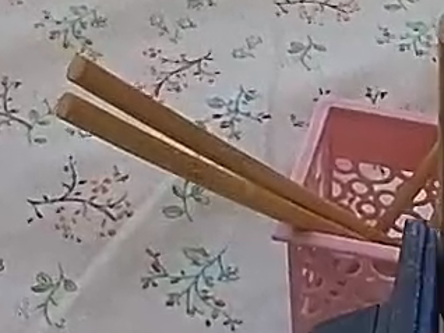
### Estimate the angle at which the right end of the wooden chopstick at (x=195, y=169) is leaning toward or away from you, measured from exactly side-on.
45° away.

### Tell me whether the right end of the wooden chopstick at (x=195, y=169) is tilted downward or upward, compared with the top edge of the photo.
Down.

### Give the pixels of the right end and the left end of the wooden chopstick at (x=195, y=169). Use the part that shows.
(x=336, y=234) and (x=57, y=100)

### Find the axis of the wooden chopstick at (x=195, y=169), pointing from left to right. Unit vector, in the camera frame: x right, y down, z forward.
x=0.64, y=0.31, z=0.70

